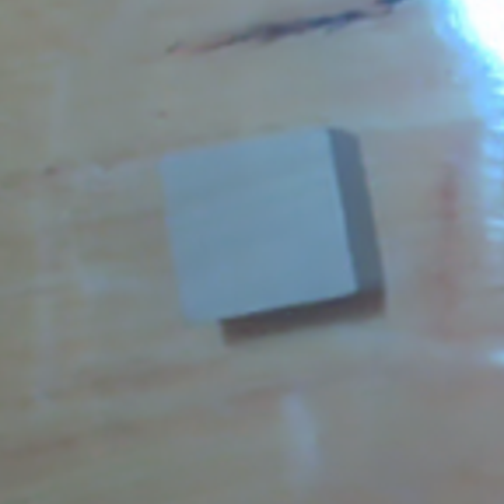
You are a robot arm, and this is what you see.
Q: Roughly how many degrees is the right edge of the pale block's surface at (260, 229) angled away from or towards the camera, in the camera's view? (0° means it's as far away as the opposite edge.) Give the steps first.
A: Normal (right, down, forward): x=-0.25, y=0.01, z=-0.97
Result: 14° towards the camera
